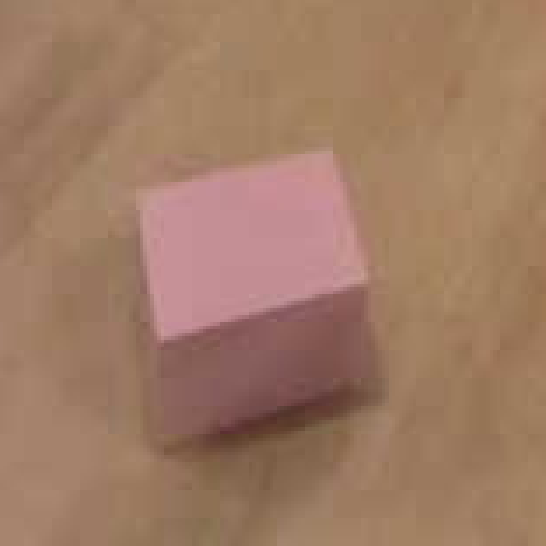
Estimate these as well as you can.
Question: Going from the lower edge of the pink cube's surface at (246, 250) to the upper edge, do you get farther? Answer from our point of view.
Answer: Yes

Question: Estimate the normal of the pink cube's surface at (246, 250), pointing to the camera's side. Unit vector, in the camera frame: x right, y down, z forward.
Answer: [-0.01, -0.61, -0.80]

